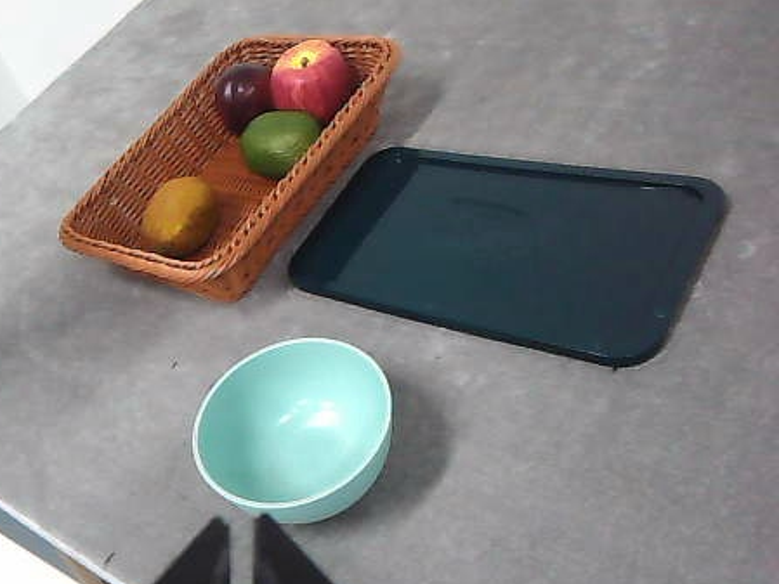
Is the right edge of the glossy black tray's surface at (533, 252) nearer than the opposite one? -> yes
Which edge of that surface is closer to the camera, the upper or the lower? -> the lower edge
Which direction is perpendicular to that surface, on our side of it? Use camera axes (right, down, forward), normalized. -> [-0.22, -0.68, -0.70]
